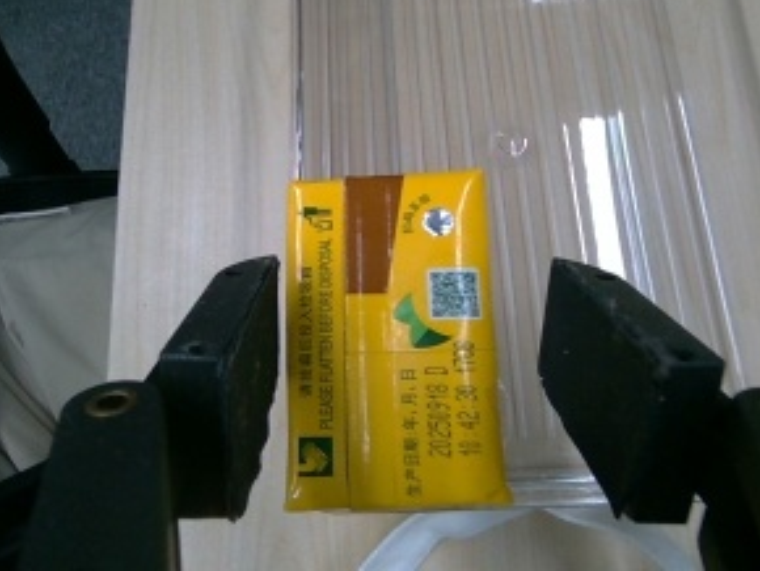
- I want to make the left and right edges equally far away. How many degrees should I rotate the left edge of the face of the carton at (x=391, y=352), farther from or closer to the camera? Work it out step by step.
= Normal (right, down, forward): [-0.02, -0.22, -0.98]
Result: 0°
